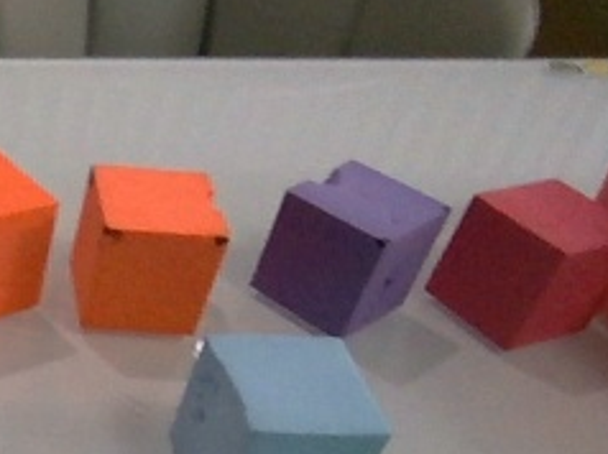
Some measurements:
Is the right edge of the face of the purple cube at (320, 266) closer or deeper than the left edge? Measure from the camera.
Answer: Closer
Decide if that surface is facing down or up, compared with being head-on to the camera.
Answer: Down
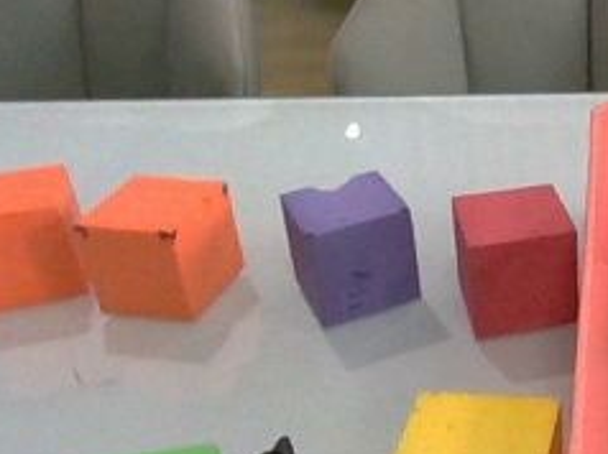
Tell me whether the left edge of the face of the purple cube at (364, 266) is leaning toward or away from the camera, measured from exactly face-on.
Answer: Toward
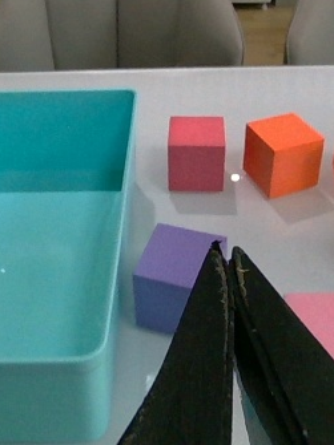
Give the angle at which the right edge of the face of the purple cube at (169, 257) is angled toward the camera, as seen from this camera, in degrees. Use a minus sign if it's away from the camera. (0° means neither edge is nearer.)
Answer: 1
